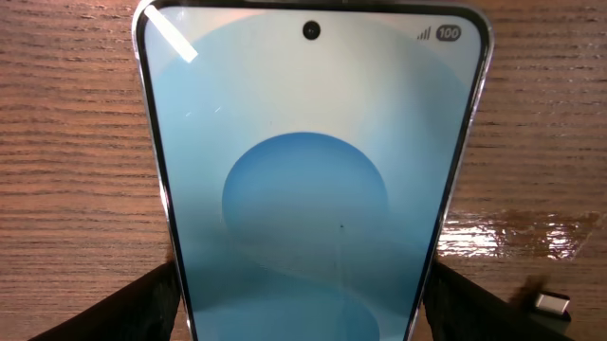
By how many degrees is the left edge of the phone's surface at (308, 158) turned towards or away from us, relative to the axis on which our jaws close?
Towards us by 1°

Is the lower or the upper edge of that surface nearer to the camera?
The upper edge

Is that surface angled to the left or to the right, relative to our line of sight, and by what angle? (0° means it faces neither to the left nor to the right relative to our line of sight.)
To the right by 2°

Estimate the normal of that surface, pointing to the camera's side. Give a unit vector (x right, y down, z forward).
x=0.01, y=0.40, z=-0.92

